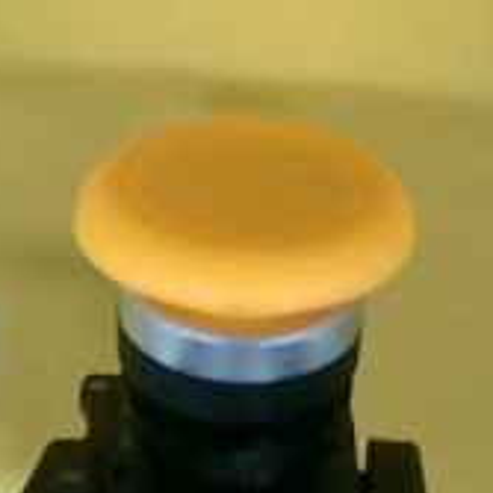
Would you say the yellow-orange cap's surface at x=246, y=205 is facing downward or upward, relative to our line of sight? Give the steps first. Normal (right, down, forward): x=0.00, y=-0.81, z=-0.58
Result: upward
